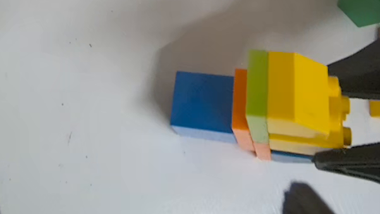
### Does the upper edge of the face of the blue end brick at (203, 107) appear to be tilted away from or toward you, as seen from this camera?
away

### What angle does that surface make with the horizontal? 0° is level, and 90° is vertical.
44 degrees

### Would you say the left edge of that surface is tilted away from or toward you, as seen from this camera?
away

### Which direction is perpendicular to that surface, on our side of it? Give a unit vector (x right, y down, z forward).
x=-0.18, y=-0.18, z=-0.97

